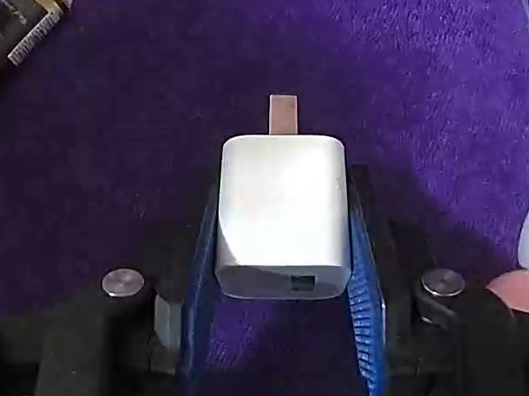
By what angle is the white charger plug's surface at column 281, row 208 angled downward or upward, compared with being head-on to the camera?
19 deg upward
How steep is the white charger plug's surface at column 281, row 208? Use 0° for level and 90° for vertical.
6 deg
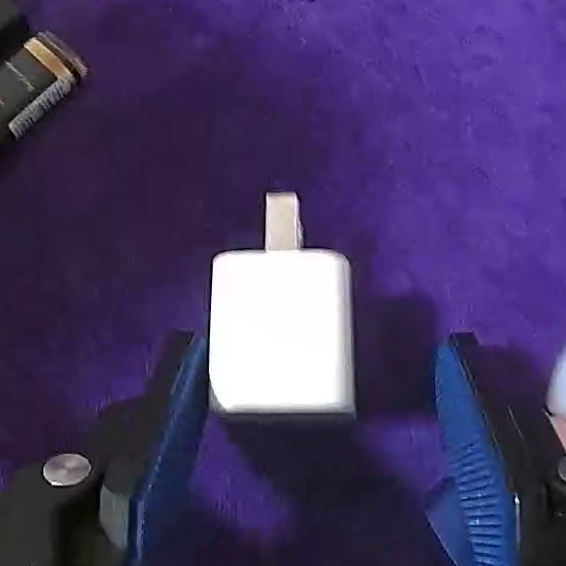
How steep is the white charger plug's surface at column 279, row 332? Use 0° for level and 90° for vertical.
1 deg
